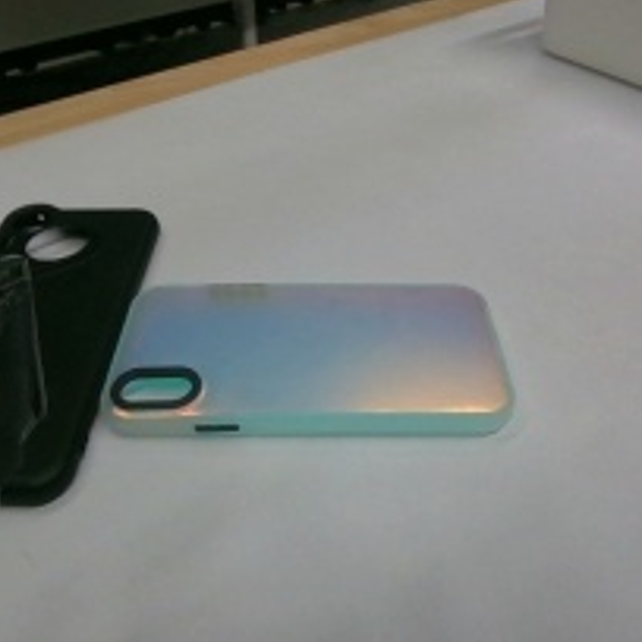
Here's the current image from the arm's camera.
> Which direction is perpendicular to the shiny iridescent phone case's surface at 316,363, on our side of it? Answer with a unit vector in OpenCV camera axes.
x=0.00, y=-0.74, z=-0.67
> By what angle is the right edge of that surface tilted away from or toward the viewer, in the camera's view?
0 degrees
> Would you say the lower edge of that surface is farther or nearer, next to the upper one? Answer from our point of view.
Nearer
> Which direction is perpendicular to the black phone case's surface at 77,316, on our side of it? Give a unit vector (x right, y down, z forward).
x=0.02, y=-0.73, z=-0.68
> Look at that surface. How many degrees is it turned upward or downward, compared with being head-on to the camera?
Upward by 49 degrees
